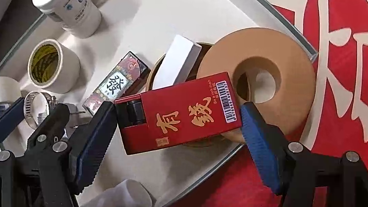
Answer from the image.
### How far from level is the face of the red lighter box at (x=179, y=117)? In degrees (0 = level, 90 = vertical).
4°

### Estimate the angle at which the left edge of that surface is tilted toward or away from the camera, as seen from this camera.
2° away from the camera

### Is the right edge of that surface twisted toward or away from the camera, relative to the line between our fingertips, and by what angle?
2° toward the camera

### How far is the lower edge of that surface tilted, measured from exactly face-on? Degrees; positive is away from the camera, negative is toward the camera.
-2

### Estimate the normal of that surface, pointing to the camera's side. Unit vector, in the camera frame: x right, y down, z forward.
(-0.01, -0.11, -0.99)

